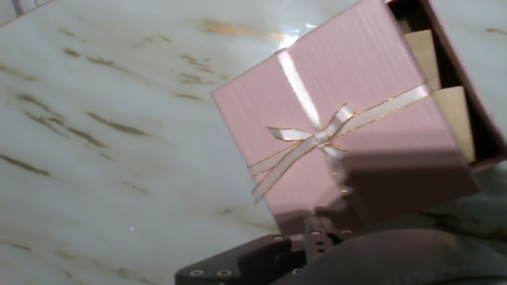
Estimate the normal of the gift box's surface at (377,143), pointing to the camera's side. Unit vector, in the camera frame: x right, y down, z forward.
[-0.36, 0.17, -0.92]

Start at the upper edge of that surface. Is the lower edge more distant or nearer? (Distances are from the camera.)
More distant.

